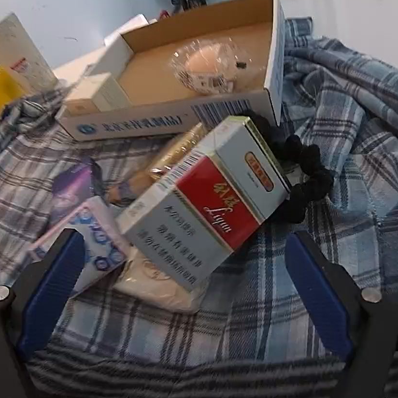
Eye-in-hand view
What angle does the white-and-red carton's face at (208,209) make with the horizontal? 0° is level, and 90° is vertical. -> 65°.
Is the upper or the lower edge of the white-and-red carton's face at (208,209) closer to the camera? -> Upper.
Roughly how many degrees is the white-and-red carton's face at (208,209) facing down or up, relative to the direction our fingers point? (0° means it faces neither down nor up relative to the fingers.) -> 4° up.
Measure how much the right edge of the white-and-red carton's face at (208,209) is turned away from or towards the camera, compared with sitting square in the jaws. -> 17° away.
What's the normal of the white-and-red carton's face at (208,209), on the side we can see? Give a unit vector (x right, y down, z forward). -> (0.35, 0.32, -0.88)
